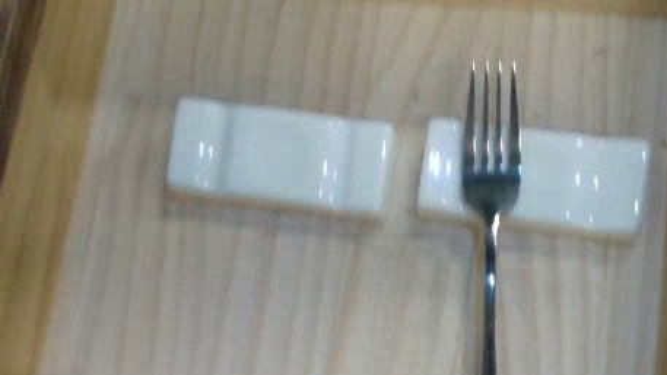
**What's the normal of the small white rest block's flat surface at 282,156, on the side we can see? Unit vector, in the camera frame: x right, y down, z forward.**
x=-0.22, y=-0.21, z=-0.95

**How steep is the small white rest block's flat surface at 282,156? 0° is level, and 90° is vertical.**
10 degrees

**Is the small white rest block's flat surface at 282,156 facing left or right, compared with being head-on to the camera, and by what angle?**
Left by 16 degrees

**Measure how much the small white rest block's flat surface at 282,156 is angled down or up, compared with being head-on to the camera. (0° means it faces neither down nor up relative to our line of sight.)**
Up by 15 degrees

